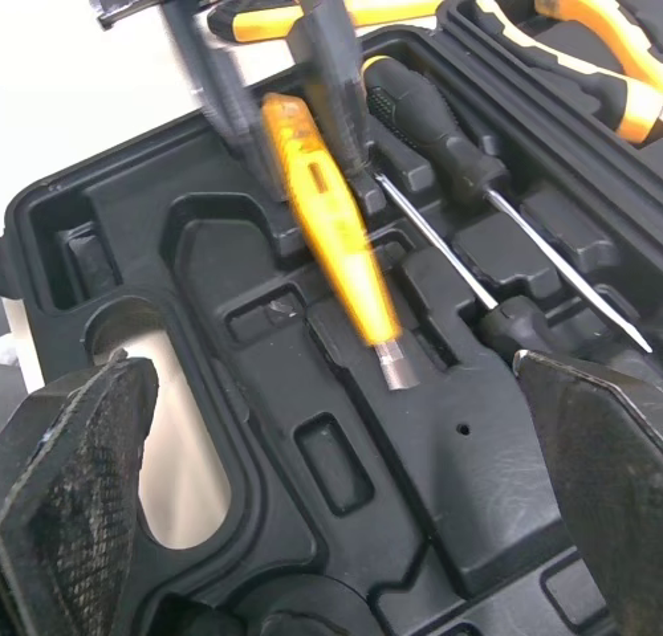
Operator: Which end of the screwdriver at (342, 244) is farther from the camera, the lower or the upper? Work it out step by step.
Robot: Ends: upper (274, 91); lower (406, 388)
Axis, lower to upper (right, down, forward): x=-0.35, y=-0.86, z=0.37
Result: the upper end
